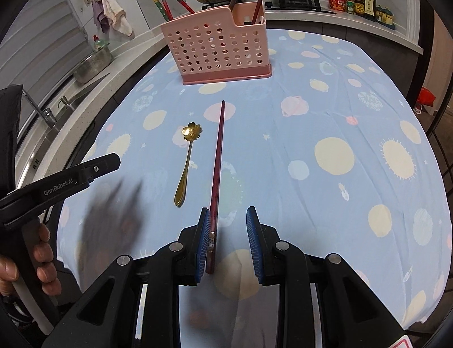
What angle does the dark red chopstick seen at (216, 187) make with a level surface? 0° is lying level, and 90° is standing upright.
1°
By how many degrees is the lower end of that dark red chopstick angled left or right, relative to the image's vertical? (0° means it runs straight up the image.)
4° left
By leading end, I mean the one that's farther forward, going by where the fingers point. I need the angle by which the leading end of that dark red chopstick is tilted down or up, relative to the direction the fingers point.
42° up
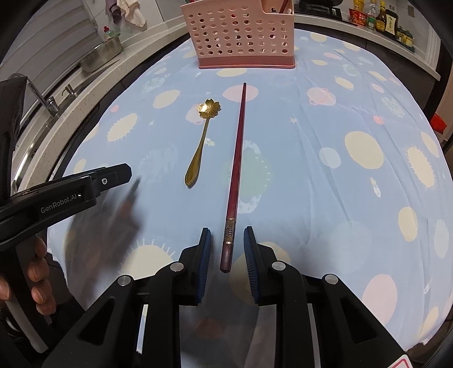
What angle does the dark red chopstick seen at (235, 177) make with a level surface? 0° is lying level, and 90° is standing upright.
1°
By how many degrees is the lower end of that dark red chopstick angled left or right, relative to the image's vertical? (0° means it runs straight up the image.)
6° left
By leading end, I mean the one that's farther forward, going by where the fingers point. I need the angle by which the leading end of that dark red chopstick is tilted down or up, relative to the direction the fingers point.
48° up
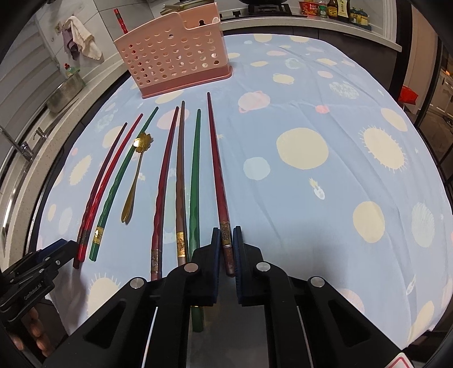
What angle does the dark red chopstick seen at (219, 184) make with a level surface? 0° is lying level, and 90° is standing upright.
0°
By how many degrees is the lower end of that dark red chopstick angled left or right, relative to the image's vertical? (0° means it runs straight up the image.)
7° right
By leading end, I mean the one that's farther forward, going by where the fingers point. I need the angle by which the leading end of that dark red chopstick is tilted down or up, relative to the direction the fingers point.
44° up
